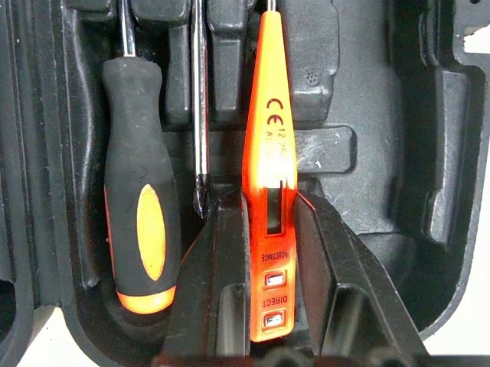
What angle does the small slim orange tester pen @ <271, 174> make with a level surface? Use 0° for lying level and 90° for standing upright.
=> 3 deg
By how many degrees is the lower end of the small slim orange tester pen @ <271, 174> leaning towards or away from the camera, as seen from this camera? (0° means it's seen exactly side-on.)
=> away from the camera by 1 deg
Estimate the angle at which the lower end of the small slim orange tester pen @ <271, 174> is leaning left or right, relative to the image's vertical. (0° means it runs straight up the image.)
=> 0 deg
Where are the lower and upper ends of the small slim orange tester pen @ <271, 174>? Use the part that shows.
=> <272, 342> and <270, 0>
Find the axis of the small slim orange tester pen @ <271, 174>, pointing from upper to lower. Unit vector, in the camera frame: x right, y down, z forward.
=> (0.01, 1.00, 0.04)
